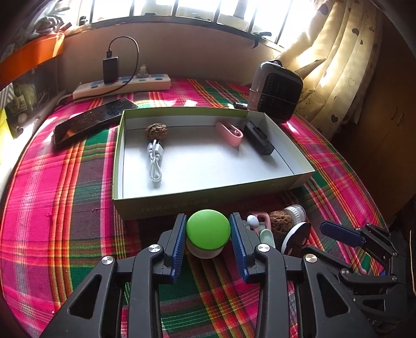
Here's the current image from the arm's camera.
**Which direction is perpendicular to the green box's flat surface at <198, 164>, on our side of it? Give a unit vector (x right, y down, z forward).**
(0.21, -0.66, -0.72)

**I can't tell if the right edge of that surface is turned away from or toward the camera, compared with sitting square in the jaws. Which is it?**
away

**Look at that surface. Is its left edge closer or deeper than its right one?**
closer

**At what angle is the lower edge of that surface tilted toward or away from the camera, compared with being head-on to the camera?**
44° toward

